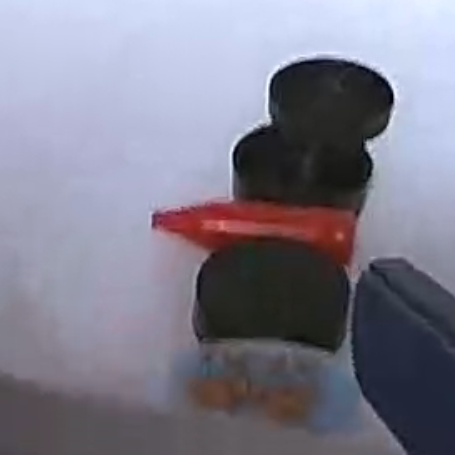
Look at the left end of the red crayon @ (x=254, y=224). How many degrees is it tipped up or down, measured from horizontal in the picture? Up by 1°
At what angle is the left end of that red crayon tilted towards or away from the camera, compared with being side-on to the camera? Away by 3°
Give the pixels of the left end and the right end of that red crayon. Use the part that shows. (x=152, y=221) and (x=356, y=226)
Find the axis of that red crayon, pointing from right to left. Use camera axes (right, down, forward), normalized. (-1.00, -0.03, 0.08)
